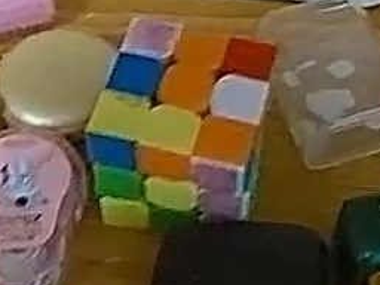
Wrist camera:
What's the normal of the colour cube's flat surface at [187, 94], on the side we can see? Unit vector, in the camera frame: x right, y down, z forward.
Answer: (0.02, -0.57, -0.82)
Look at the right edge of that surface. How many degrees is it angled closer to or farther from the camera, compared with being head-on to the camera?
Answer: Farther from the camera by 1 degree
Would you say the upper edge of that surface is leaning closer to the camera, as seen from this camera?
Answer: No
